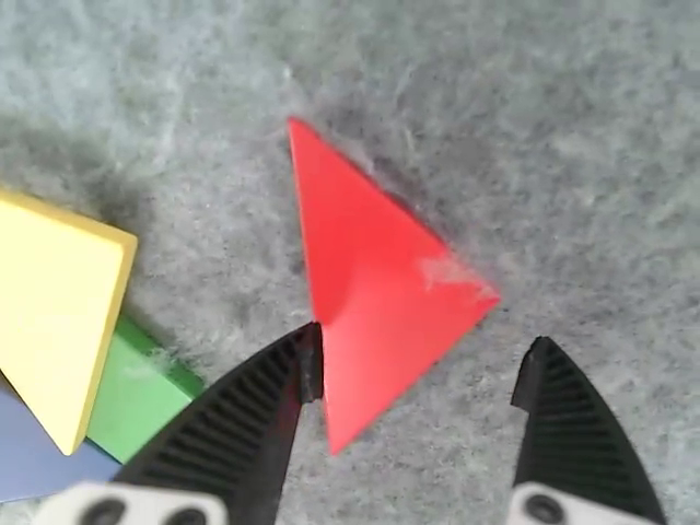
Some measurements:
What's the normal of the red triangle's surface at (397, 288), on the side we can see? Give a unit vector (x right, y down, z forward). (-0.01, 0.29, -0.96)
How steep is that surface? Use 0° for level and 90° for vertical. 4 deg.
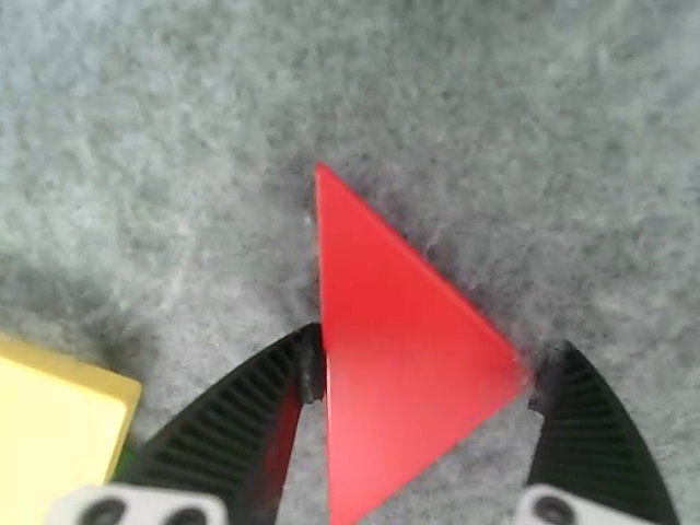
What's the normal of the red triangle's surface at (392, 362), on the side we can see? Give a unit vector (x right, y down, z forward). (-0.09, 0.35, -0.93)
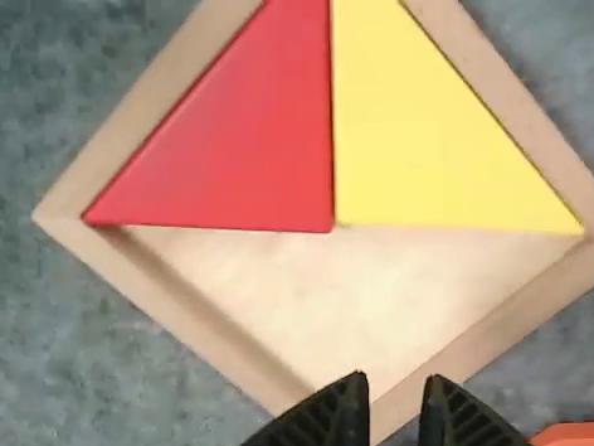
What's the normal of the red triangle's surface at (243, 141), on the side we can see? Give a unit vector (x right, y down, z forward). (-0.18, 0.29, -0.94)
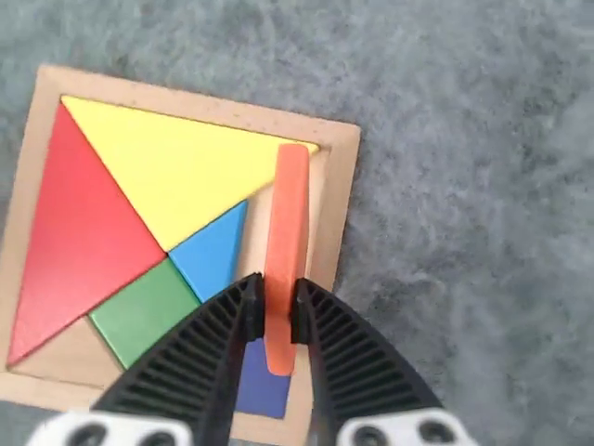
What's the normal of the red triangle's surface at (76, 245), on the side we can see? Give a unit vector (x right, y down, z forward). (0.01, -0.05, -1.00)
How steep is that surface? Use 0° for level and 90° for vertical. 0 deg.
